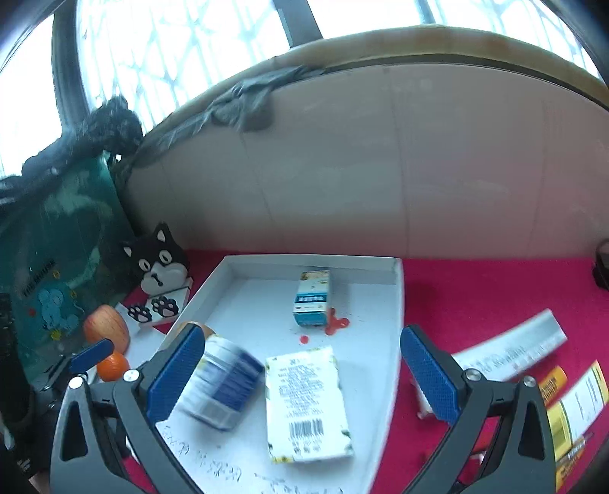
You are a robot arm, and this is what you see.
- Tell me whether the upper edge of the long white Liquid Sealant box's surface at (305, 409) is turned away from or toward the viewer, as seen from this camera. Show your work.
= Normal (right, down, forward): x=-0.25, y=-0.78, z=-0.57
Result: Away from the viewer.
